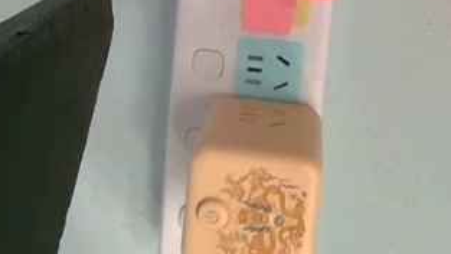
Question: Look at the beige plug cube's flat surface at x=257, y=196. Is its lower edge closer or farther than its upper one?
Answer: farther

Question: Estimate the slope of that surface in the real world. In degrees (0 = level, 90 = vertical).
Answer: 3 degrees

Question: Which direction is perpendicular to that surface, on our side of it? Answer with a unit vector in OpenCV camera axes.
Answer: (-0.13, 0.38, -0.92)

